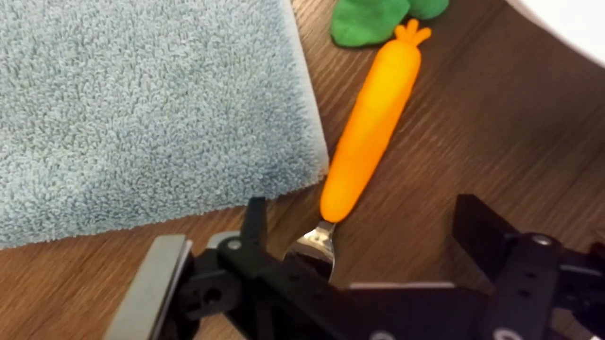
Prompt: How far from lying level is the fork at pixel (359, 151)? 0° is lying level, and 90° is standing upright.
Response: 6°

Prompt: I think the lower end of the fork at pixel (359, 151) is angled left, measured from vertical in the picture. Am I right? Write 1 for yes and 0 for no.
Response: 1

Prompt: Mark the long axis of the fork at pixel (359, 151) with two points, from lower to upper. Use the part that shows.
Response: (307, 271) and (416, 20)

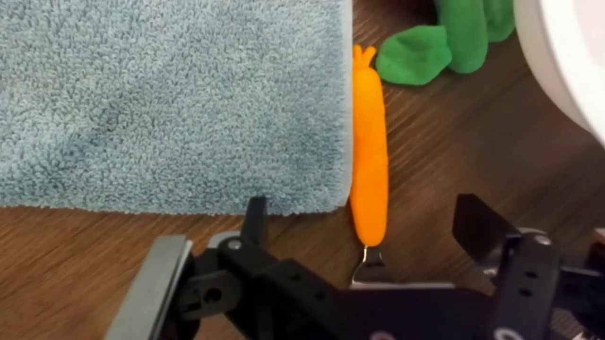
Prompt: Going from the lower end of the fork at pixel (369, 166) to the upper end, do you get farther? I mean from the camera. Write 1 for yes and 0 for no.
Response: 0

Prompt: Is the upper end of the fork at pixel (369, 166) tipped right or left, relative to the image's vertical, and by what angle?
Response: Left by 1°

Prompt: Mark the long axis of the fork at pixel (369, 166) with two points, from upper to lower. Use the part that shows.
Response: (366, 44) and (371, 287)

